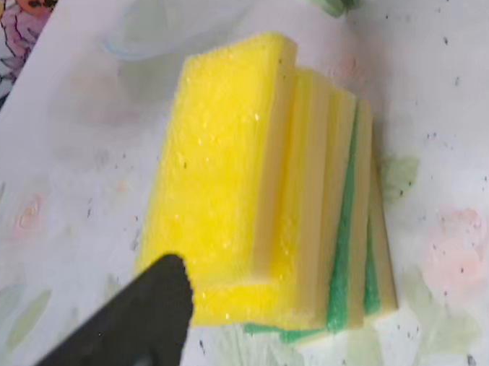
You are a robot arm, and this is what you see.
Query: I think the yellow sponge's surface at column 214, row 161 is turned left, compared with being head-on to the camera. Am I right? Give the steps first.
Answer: Normal (right, down, forward): [-0.71, -0.24, -0.66]
Result: yes
